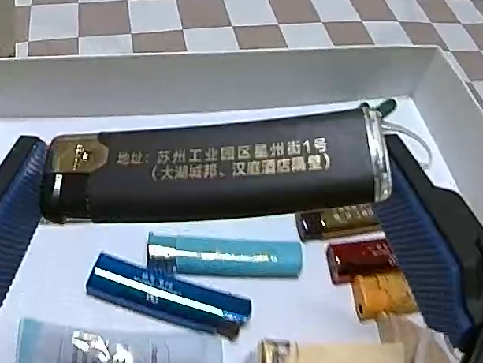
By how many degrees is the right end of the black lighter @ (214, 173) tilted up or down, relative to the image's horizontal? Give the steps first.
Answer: Ends: right (388, 150); left (39, 181)
Result: Up by 5 degrees.
